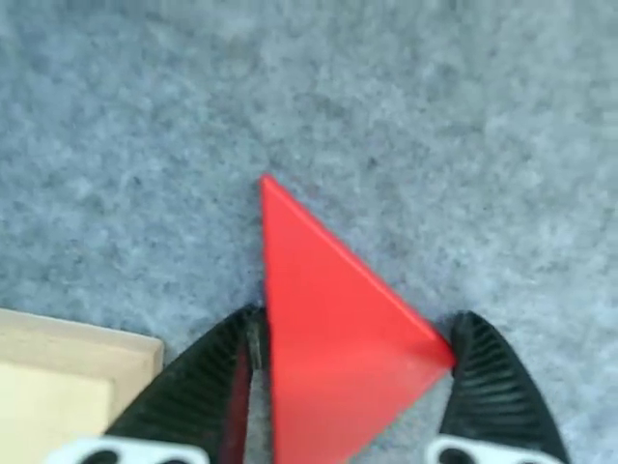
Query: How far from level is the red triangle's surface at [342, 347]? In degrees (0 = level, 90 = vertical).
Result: 3°.
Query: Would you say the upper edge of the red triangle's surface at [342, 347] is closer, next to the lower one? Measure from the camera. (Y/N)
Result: Y
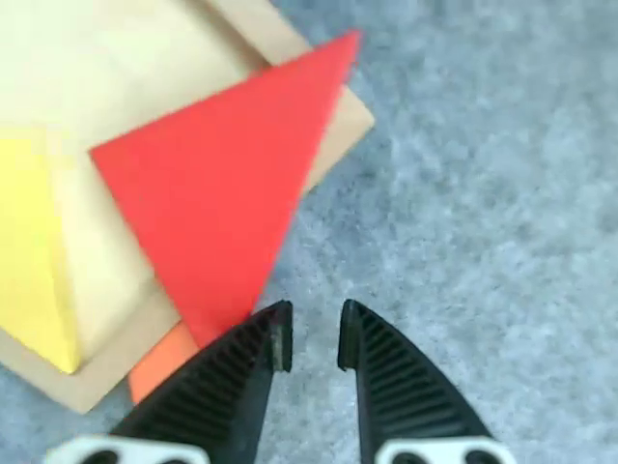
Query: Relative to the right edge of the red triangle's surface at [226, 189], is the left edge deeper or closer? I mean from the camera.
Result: Deeper.
